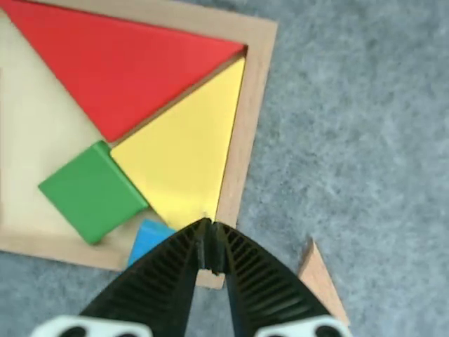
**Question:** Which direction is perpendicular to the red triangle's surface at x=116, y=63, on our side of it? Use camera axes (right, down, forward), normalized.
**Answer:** x=-0.04, y=0.24, z=-0.97

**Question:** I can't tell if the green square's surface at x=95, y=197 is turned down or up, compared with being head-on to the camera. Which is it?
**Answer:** down

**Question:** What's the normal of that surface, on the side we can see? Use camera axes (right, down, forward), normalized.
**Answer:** x=-0.07, y=0.24, z=-0.97

